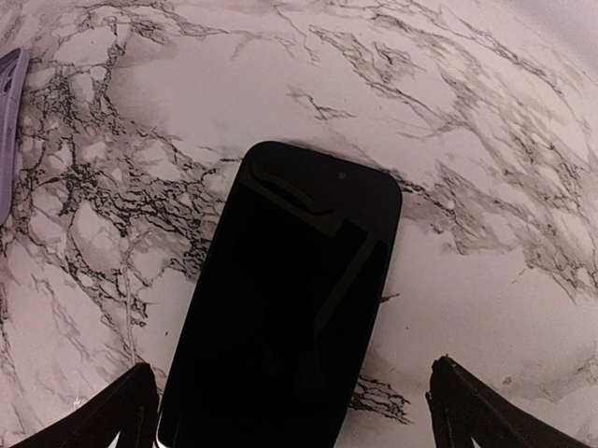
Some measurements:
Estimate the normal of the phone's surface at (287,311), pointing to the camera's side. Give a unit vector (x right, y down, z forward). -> (0.04, -0.27, -0.96)
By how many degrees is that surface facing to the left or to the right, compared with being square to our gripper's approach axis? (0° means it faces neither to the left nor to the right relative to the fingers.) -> 1° right.
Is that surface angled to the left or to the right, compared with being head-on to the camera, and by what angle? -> 0°.
